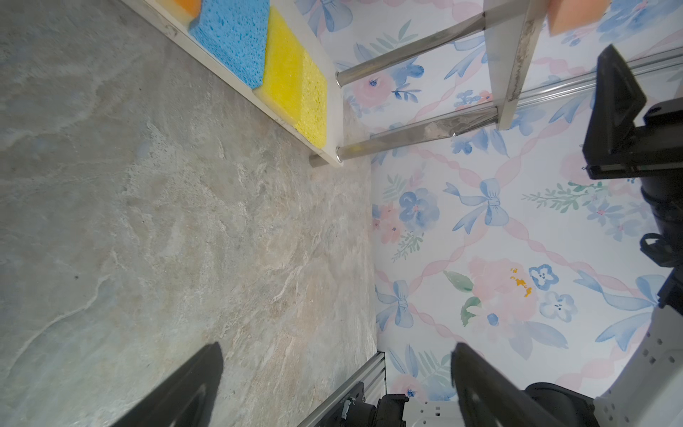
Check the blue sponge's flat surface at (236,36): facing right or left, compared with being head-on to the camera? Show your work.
Normal (right, down, forward): (0.89, -0.09, -0.44)
Result: Right

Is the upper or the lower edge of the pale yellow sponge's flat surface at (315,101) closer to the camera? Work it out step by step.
Normal (right, down, forward): (0.91, -0.09, -0.41)
Result: Lower

